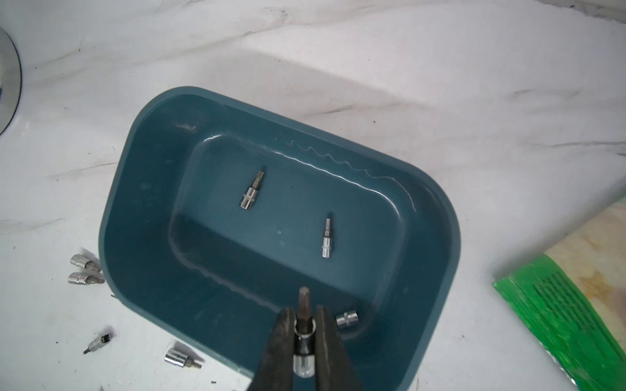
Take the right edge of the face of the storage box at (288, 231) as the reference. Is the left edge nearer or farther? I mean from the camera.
farther

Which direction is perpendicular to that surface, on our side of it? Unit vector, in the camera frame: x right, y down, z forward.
x=-0.12, y=-0.01, z=-0.99

